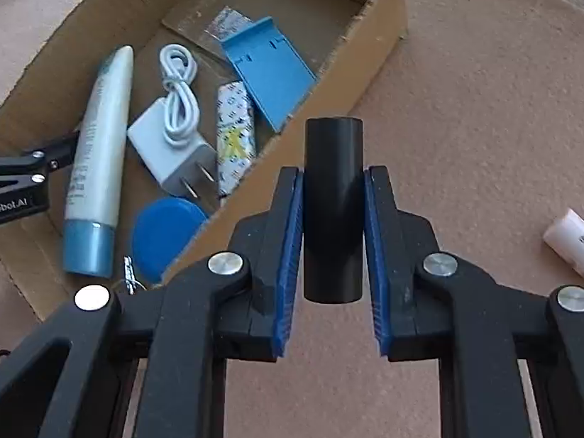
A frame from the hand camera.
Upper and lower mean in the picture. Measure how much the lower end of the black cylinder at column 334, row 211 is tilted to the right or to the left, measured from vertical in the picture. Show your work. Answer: Ends: lower column 334, row 303; upper column 335, row 118
Result: 0°
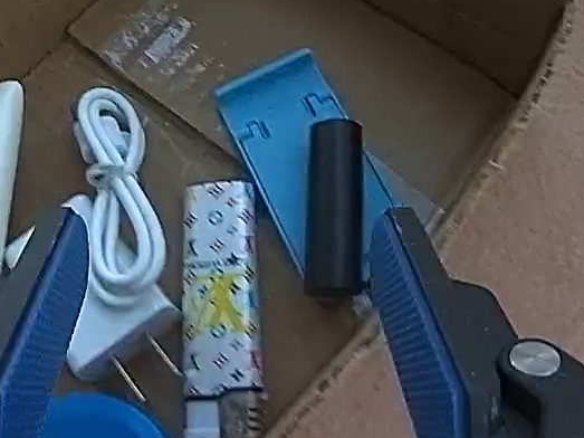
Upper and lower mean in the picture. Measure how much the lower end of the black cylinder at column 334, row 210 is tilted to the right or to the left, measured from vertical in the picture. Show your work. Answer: Ends: lower column 331, row 303; upper column 336, row 117
Result: to the left by 2°
